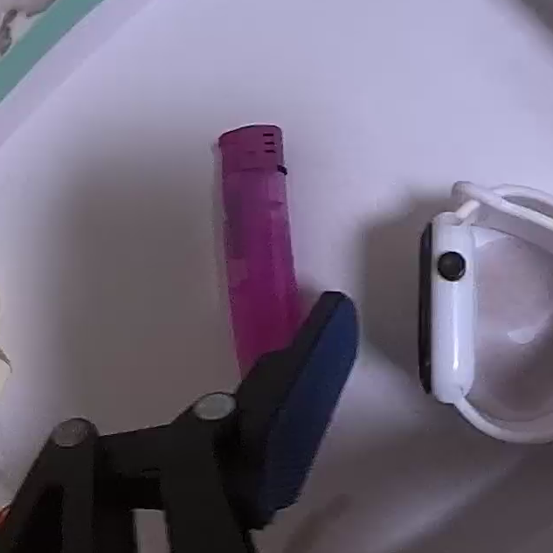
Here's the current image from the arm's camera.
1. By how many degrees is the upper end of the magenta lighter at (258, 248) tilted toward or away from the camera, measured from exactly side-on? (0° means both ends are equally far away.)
11° away from the camera
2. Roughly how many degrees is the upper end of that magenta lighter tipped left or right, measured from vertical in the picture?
5° left
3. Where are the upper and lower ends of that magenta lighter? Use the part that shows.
(252, 124) and (273, 371)
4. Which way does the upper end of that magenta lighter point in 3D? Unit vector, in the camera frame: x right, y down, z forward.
[-0.09, -0.99, 0.13]
